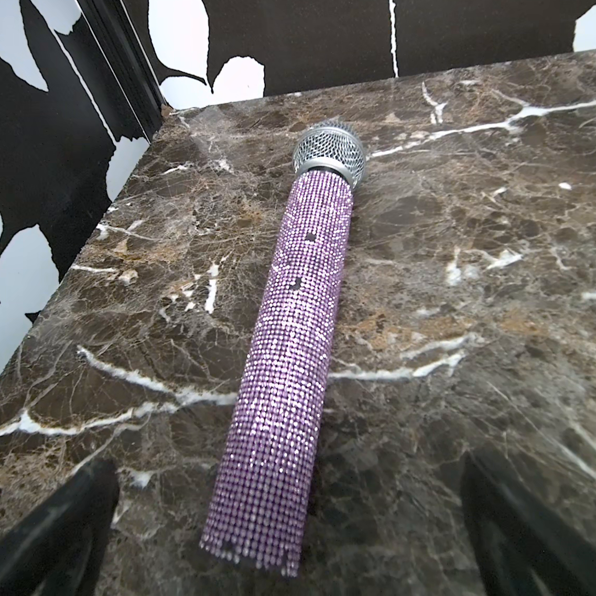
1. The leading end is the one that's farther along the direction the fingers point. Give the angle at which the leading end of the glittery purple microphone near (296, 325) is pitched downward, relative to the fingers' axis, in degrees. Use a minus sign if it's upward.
-28
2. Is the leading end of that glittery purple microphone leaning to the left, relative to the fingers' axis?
no
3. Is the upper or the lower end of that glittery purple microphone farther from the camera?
upper
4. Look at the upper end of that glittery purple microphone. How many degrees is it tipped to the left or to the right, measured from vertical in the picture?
11° right
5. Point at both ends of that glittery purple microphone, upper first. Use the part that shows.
(337, 120) and (248, 565)
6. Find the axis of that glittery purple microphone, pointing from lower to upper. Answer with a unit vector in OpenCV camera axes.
(0.19, -0.83, 0.52)
